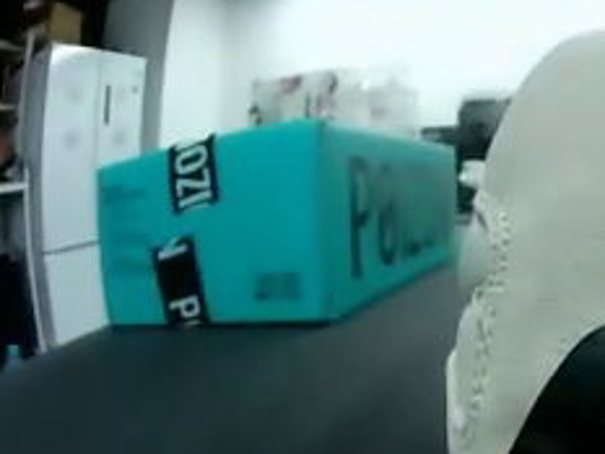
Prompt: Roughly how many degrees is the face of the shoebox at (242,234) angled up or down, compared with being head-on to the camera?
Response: Down by 8 deg.

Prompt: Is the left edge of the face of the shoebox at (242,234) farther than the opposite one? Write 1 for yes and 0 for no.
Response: 1

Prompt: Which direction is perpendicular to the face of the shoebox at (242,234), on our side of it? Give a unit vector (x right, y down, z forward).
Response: (-0.49, 0.09, -0.87)

